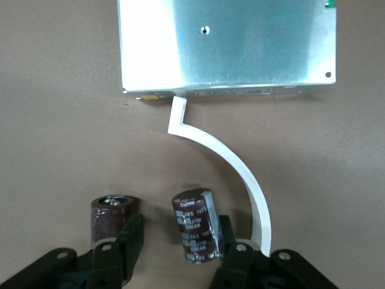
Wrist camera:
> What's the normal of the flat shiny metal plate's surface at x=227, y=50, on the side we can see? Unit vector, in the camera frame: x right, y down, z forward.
(-0.01, 0.08, -1.00)
